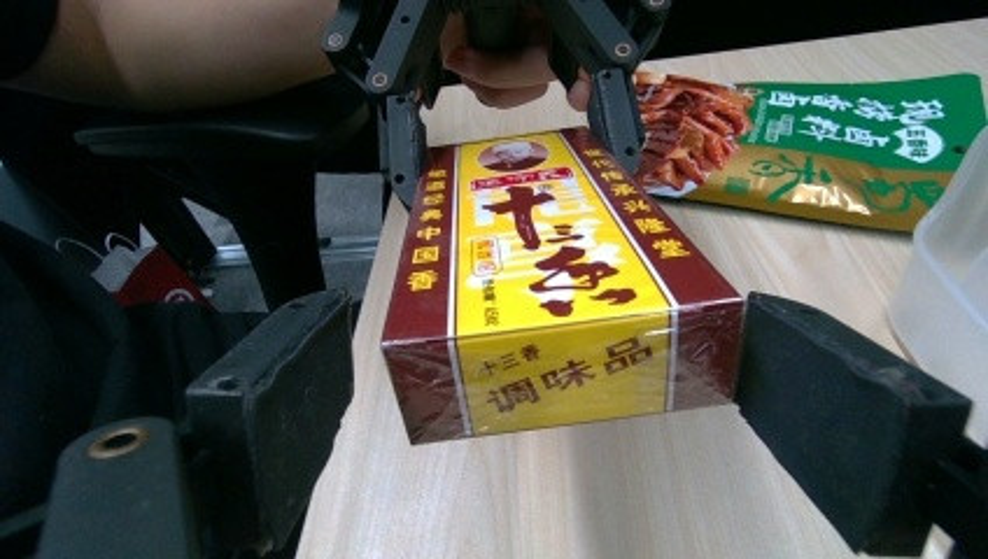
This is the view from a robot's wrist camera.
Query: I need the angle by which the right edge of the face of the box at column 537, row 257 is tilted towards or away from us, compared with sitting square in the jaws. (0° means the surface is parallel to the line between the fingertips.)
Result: towards by 6°
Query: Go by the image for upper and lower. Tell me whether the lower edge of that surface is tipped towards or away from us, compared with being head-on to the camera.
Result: towards
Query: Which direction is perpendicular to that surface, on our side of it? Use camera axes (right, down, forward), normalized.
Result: (-0.10, -0.83, -0.54)
